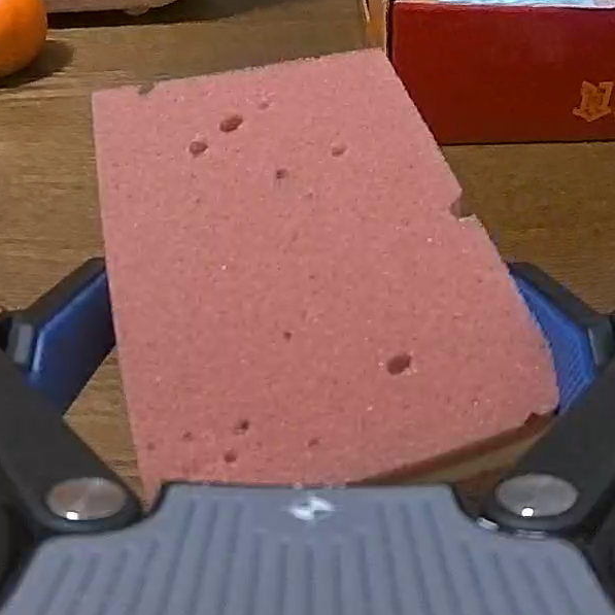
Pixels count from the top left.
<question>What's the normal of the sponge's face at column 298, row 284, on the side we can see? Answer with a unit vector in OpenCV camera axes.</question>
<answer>x=0.00, y=-0.52, z=-0.85</answer>
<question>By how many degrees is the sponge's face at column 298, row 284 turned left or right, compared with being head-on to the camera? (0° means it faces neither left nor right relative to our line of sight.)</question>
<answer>left by 1°</answer>
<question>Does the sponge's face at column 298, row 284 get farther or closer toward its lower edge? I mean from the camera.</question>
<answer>closer</answer>
